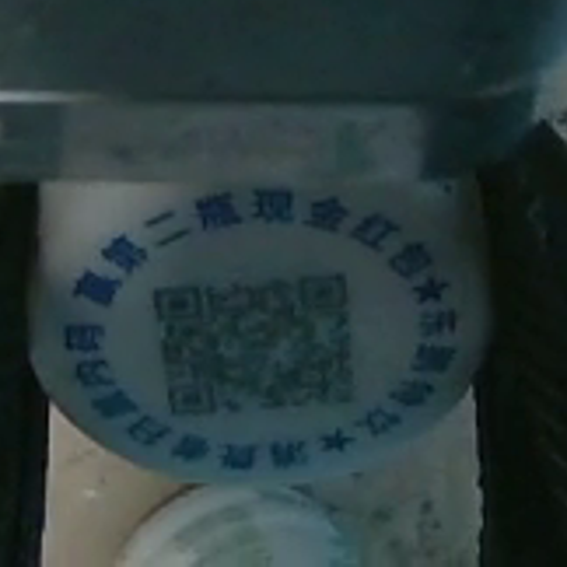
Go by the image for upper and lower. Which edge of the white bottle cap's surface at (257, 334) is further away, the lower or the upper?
The lower edge
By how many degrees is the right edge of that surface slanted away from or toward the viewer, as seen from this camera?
Away from the viewer by 4 degrees
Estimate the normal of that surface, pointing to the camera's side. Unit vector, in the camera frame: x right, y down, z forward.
x=0.06, y=0.74, z=-0.67
